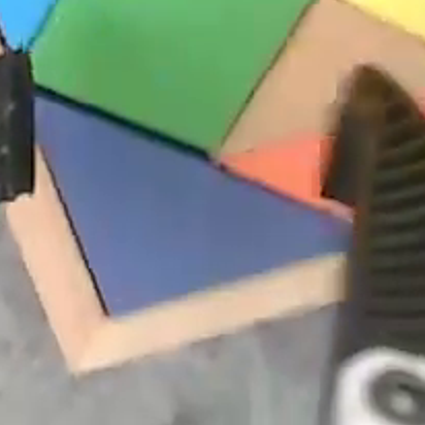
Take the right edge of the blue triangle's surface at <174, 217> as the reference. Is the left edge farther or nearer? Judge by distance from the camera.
Nearer.

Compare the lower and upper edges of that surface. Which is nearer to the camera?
Upper.

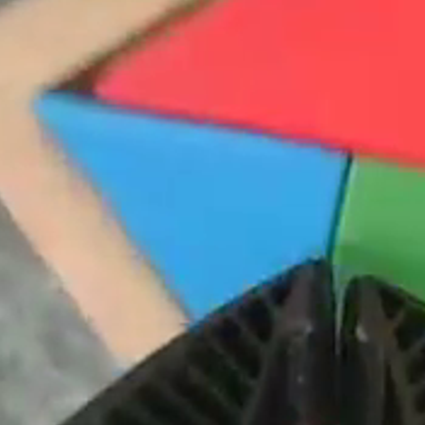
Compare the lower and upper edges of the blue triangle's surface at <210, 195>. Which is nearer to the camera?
Upper.

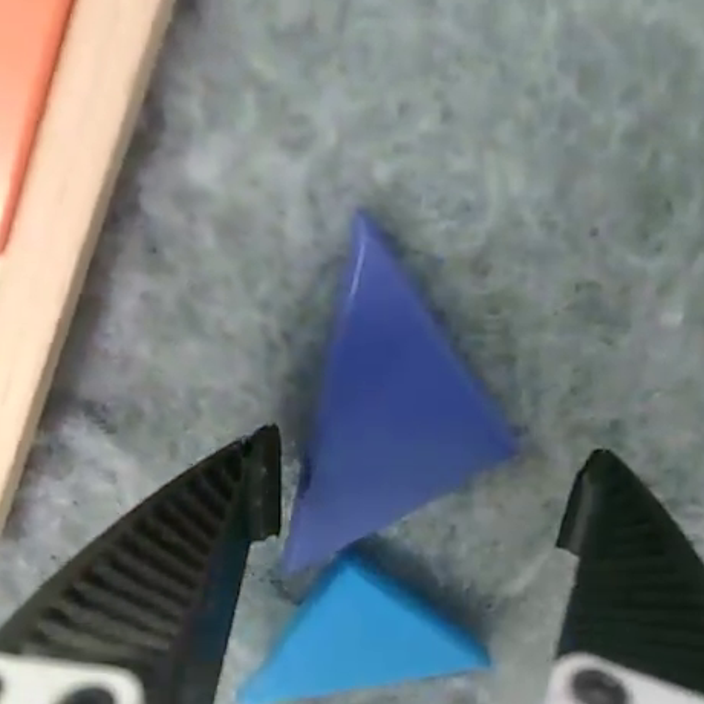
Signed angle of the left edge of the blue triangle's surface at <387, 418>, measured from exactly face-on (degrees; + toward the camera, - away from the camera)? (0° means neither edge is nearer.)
5

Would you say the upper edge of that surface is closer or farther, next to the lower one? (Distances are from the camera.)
Closer.

